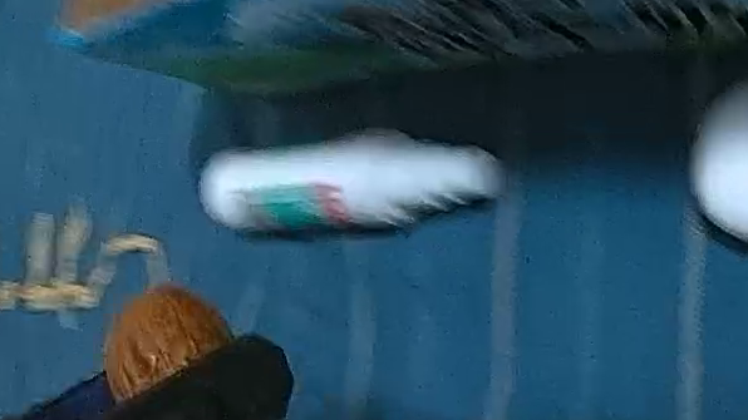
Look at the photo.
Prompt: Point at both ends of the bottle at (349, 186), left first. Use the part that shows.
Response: (199, 202) and (501, 173)

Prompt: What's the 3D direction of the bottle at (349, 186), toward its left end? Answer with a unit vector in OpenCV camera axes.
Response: x=-0.81, y=0.05, z=0.58

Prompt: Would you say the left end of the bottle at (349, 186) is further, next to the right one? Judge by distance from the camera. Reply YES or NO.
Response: YES

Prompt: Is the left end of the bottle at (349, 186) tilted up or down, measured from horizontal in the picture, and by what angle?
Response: 6 degrees down

